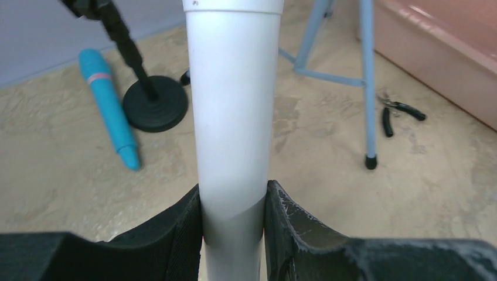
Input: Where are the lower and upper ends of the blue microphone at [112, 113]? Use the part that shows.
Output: [135, 170] and [87, 49]
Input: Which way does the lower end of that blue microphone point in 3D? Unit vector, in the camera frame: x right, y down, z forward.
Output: x=0.47, y=0.84, z=-0.27
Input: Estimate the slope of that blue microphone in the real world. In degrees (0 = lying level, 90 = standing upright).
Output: 4°
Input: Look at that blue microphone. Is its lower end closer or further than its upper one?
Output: Closer
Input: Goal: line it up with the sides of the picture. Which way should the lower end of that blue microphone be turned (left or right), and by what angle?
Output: Turn it 22° left
